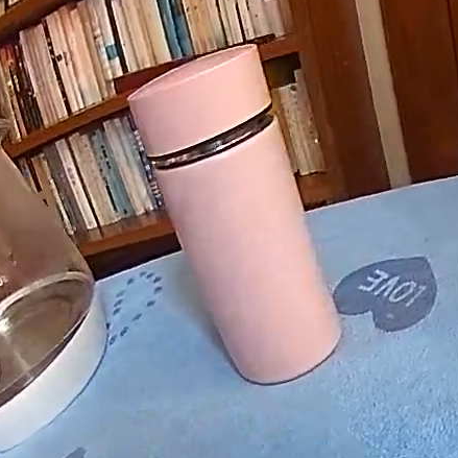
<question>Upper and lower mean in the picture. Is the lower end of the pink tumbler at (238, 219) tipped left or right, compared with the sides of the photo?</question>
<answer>Right</answer>
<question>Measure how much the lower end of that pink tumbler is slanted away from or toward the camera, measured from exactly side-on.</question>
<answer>Away by 21°</answer>
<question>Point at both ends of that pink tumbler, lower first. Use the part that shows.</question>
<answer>(299, 375) and (190, 61)</answer>
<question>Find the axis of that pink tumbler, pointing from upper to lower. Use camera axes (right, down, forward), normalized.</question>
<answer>x=0.35, y=0.87, z=0.35</answer>
